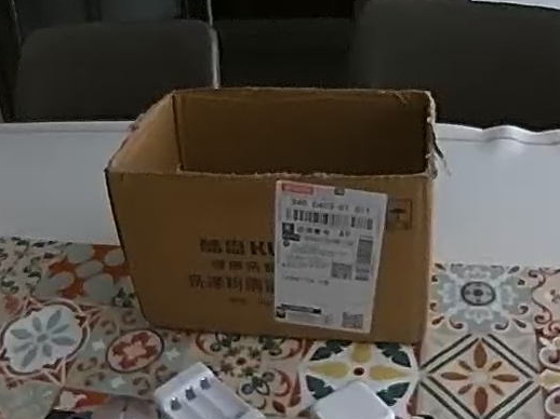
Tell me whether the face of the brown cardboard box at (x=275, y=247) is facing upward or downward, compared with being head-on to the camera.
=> downward
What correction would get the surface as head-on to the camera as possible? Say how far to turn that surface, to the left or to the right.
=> turn it to the right by 17°
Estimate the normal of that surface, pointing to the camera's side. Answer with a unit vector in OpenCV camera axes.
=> [-0.23, 0.55, -0.80]
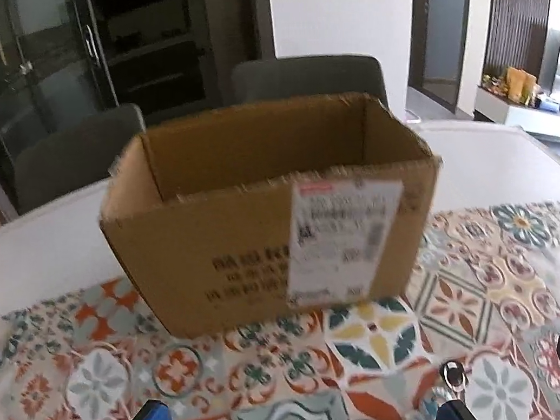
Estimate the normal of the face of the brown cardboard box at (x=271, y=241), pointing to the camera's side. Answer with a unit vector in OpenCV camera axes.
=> [0.15, 0.60, -0.78]
